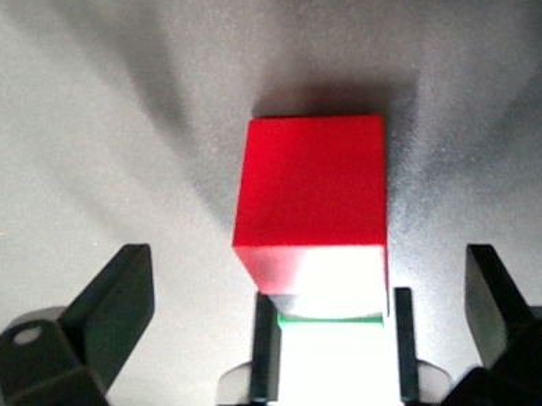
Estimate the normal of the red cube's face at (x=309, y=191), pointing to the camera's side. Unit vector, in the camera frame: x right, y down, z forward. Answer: [-0.17, -0.46, -0.87]
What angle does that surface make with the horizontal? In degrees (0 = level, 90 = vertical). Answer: 89°
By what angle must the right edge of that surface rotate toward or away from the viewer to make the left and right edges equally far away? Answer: turn it 7° away from the viewer
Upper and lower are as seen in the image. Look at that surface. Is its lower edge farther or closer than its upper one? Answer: closer
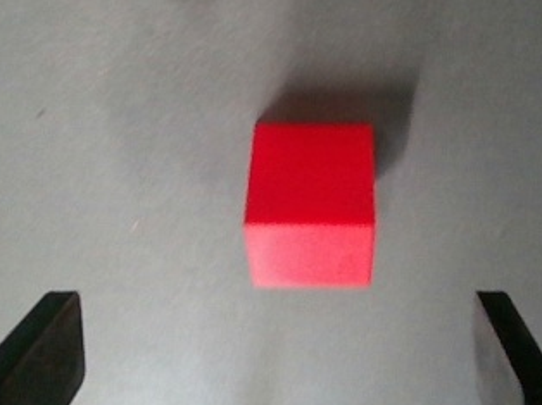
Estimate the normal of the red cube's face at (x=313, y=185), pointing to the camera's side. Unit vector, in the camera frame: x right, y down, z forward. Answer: [-0.06, -0.60, -0.80]
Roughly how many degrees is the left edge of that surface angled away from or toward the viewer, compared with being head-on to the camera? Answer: 1° away from the viewer
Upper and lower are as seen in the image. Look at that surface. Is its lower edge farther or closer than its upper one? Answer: closer
